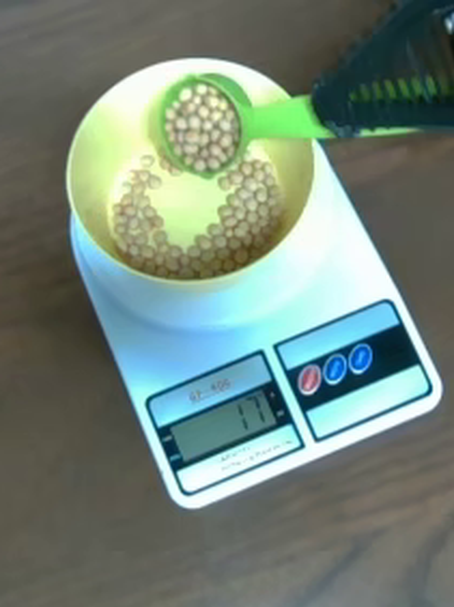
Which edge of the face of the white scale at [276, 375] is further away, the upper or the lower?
upper
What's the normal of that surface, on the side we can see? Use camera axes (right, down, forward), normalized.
[0.03, -0.28, -0.96]
